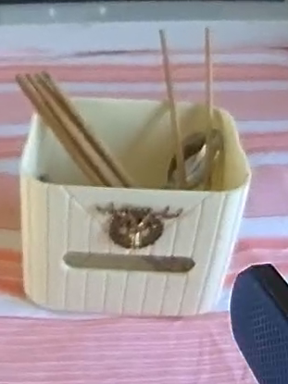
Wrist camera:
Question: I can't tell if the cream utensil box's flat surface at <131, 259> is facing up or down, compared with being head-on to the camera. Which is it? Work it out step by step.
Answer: Normal (right, down, forward): (0.04, 0.60, -0.80)
Result: Down.

